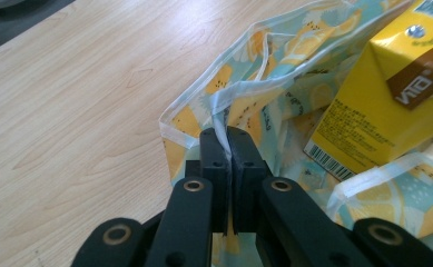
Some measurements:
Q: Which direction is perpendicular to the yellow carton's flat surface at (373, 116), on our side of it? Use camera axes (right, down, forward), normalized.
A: x=-0.77, y=0.58, z=-0.26
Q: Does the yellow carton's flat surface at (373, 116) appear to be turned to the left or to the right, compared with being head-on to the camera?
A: left
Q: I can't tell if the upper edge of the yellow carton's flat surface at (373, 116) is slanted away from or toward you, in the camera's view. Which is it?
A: toward
